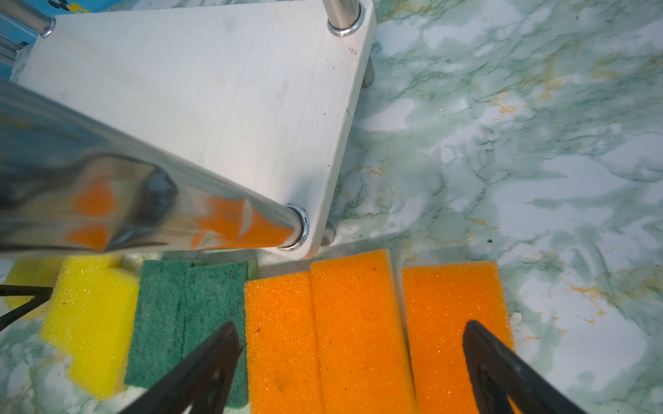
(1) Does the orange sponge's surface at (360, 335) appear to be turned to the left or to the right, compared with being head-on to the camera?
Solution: Left
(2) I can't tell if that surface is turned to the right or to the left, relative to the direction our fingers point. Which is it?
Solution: Left
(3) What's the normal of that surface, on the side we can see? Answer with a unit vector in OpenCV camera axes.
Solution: x=-0.40, y=-0.18, z=-0.90
